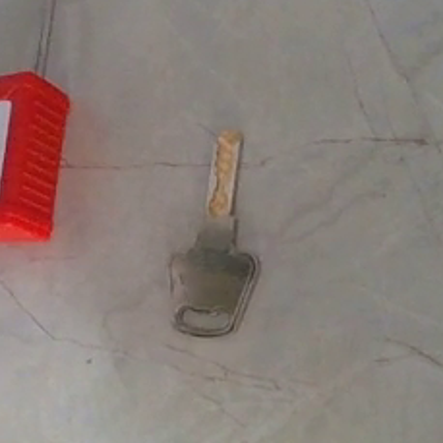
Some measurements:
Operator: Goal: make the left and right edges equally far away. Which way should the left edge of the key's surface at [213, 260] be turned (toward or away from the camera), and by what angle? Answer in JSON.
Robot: {"turn": "toward", "degrees": 26}
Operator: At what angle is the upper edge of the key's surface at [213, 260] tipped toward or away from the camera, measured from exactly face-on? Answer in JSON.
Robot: {"direction": "away", "degrees": 13}
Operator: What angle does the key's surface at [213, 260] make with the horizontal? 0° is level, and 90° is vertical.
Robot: 1 deg
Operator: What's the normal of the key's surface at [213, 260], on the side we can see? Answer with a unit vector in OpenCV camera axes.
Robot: [-0.42, -0.24, -0.88]
